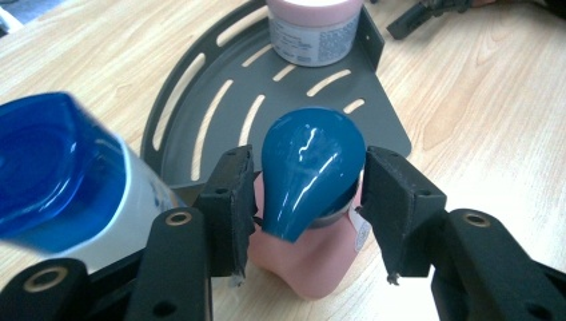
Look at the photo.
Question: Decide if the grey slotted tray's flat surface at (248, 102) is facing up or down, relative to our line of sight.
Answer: Up.

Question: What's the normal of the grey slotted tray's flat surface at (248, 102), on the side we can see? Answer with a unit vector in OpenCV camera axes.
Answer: (-0.03, -0.46, -0.89)

